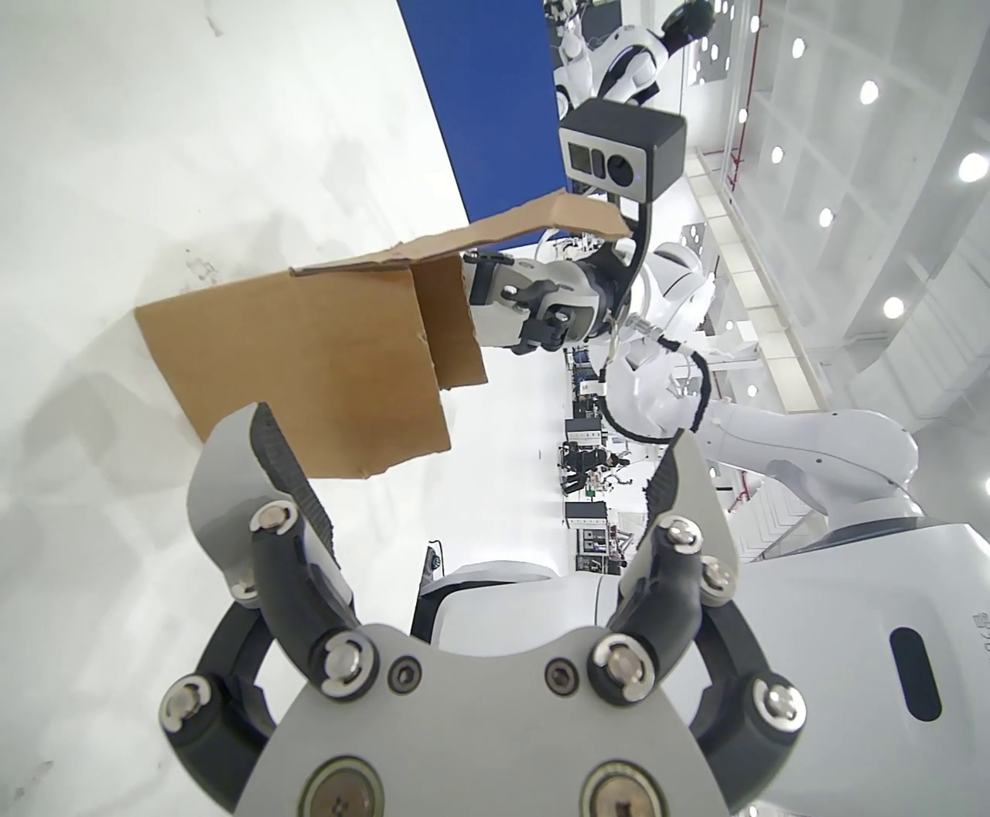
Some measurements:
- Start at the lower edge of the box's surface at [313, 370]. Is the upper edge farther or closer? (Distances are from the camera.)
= Closer
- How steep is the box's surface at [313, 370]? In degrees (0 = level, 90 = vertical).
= 72°
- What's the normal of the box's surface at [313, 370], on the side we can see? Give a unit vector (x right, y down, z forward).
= (0.09, 0.41, -0.91)
